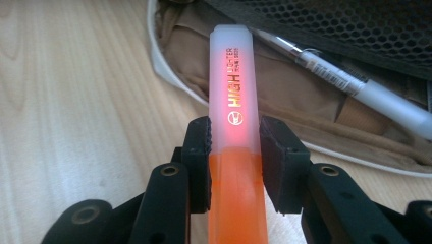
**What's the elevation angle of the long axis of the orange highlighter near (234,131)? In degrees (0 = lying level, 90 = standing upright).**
7 deg

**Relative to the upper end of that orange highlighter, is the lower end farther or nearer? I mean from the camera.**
Nearer

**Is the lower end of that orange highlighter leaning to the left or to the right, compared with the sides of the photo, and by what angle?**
2 deg to the right

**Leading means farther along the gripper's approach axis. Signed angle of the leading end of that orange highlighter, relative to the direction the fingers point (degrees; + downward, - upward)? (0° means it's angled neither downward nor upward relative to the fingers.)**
-45

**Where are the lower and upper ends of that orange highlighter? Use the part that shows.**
(239,243) and (230,25)

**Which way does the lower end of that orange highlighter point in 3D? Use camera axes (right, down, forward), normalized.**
(0.00, 0.89, -0.45)

